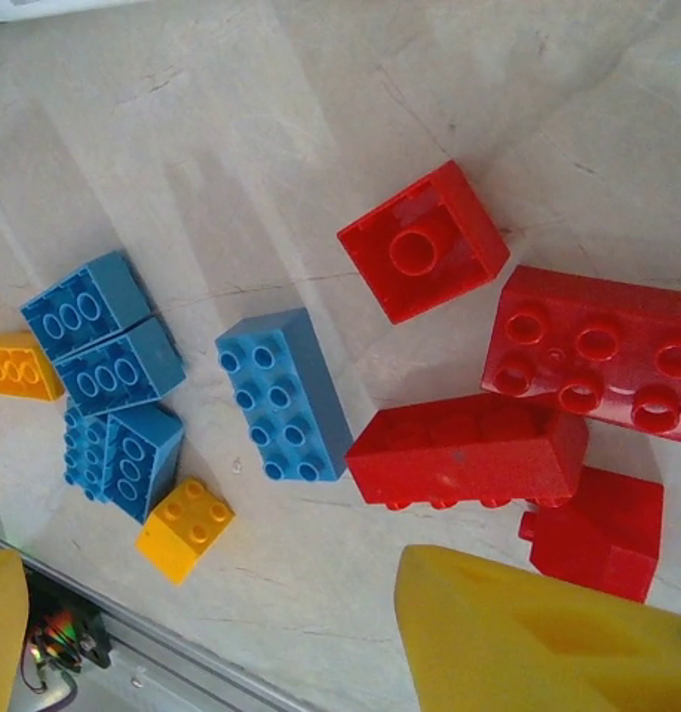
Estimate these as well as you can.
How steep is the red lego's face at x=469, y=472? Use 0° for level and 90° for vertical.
1 degree.

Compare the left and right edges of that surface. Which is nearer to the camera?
Right.

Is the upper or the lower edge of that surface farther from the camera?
Lower.

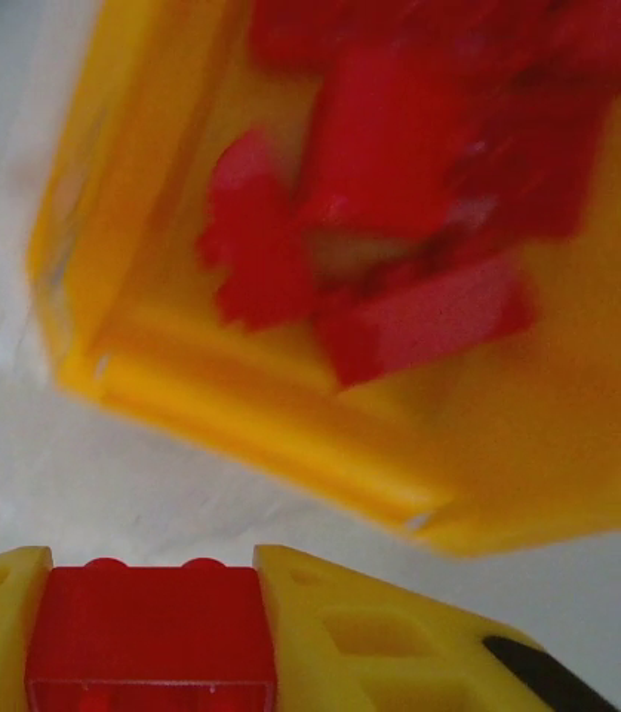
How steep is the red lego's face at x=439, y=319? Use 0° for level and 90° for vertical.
4 degrees.

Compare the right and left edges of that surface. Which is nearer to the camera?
Left.

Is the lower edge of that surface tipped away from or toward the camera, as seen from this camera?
Away.

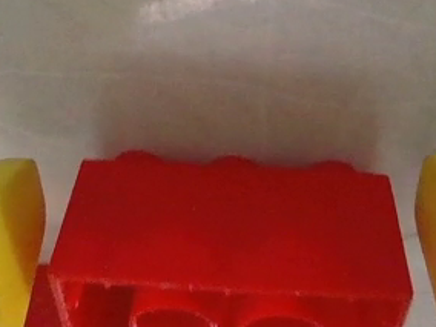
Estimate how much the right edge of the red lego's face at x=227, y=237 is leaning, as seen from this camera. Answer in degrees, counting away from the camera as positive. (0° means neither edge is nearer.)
1

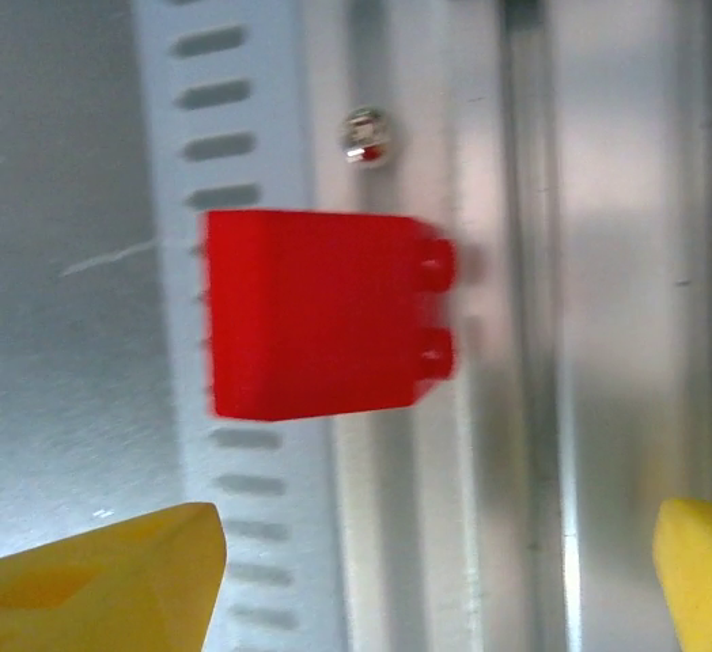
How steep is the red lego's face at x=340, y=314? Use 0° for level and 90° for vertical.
46 degrees.

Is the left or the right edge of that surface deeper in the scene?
Right.

